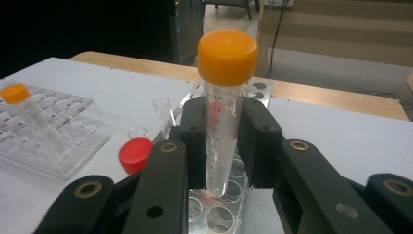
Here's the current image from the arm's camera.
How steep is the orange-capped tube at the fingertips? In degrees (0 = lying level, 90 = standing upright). 83°.
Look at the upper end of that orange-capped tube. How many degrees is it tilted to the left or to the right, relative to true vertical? 2° right.
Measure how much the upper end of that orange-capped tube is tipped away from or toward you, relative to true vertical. 7° toward.
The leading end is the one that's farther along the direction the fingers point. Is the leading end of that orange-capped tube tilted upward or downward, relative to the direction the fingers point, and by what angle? 61° down.
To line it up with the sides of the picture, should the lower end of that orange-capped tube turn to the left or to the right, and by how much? Turn it 4° right.
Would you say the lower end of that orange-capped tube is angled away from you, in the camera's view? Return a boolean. True
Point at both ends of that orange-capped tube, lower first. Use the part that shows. x=216, y=196 and x=229, y=30
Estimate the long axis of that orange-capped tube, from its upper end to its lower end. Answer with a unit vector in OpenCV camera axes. x=0.00, y=0.69, z=0.73
